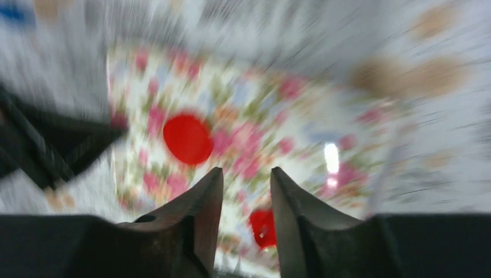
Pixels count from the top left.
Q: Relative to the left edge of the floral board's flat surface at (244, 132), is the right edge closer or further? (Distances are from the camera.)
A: closer
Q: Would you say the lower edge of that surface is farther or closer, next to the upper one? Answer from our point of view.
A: farther
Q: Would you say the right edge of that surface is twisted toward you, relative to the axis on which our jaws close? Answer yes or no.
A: yes
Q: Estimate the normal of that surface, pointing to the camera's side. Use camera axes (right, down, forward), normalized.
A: [-0.34, 0.31, -0.89]
